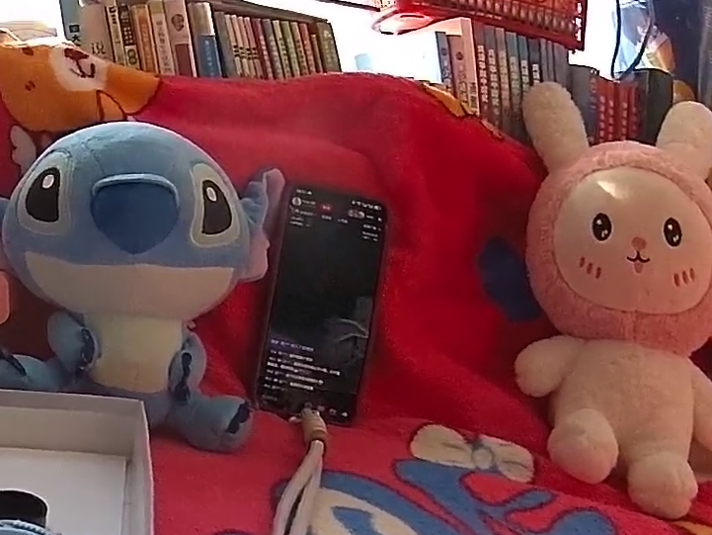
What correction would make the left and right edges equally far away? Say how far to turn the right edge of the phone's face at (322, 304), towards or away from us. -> turn it 7 degrees towards us
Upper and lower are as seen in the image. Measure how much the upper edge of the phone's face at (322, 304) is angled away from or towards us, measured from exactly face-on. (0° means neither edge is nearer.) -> 4 degrees away from us
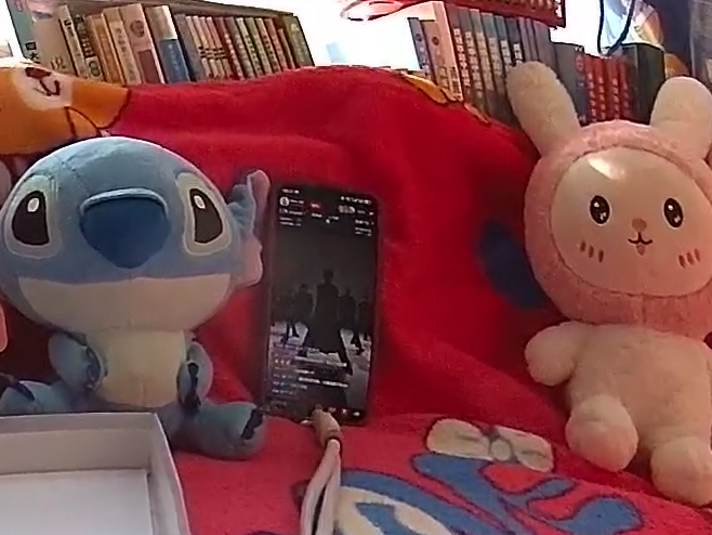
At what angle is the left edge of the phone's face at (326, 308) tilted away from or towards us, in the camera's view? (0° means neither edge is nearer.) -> 7 degrees towards us
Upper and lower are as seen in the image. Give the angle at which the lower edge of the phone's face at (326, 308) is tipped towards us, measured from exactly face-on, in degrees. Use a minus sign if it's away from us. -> 5
